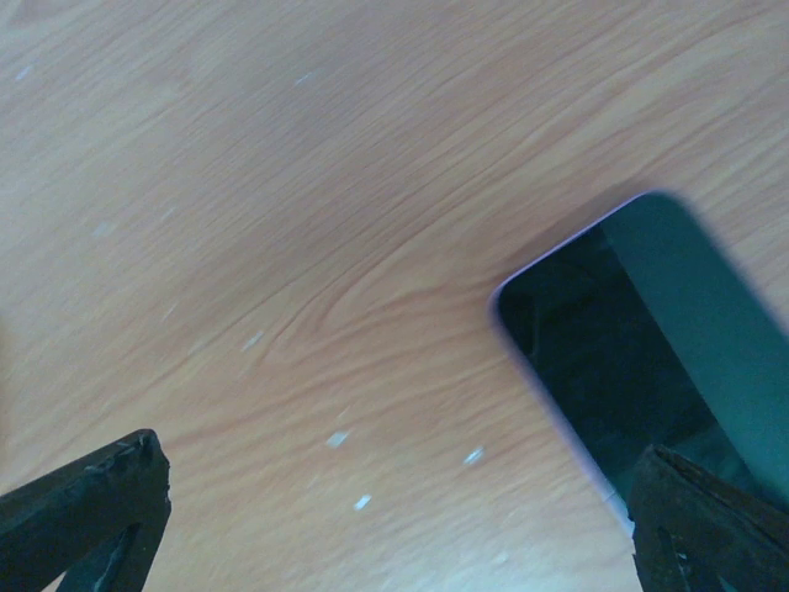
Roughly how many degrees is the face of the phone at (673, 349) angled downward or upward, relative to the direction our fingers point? Upward by 33°
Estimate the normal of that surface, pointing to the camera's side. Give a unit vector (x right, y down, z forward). x=-0.13, y=-0.09, z=-0.99
